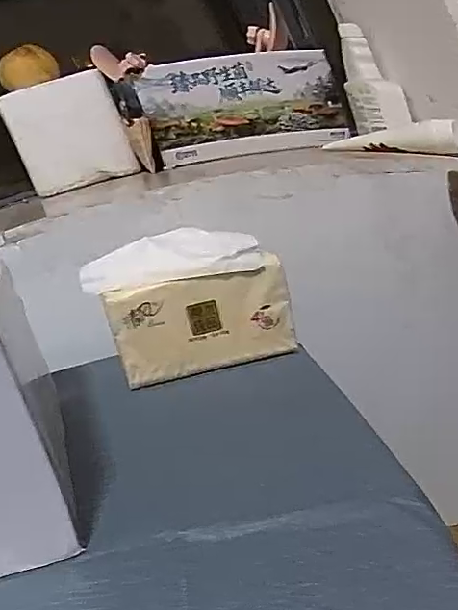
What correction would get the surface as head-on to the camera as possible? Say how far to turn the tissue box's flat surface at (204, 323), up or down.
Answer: Turn it 17 degrees up
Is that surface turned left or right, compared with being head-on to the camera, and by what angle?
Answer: 14 degrees right
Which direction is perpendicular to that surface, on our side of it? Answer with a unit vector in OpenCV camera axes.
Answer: [0.28, 0.26, -0.93]
